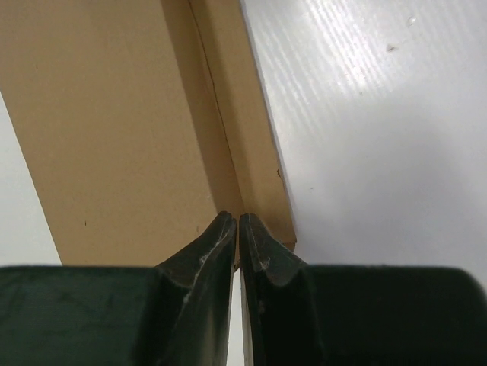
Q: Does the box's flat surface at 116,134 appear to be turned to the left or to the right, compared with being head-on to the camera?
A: Left
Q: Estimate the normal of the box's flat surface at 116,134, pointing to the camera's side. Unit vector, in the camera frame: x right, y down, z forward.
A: x=-0.31, y=0.23, z=-0.92
